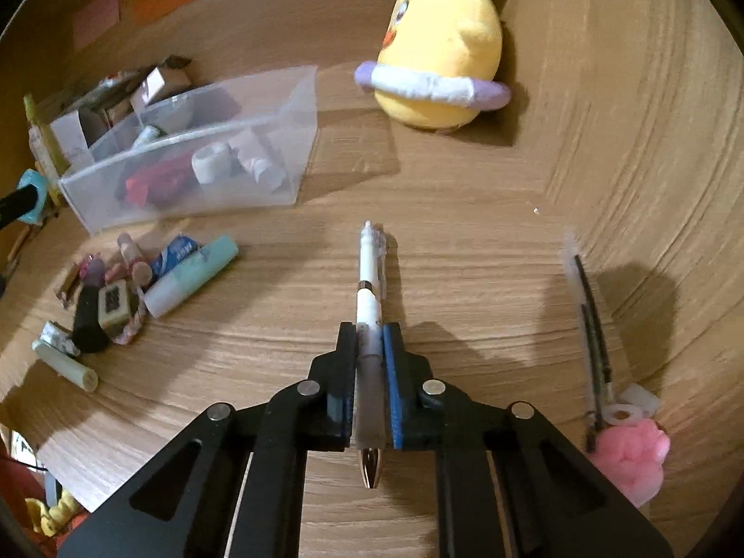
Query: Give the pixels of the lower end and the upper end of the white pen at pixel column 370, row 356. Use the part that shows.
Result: column 369, row 488 and column 371, row 221
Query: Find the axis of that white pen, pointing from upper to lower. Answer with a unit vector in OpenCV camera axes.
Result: (0.00, 0.67, -0.74)
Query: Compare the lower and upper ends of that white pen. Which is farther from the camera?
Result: Upper.
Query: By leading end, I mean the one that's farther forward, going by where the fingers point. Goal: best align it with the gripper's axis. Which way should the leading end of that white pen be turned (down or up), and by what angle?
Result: Turn it down by 24 deg.
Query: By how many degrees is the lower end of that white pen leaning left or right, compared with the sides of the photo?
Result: 0 deg.
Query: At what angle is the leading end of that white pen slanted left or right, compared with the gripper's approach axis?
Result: Right by 1 deg.
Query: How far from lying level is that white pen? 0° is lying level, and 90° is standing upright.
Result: 11 deg.
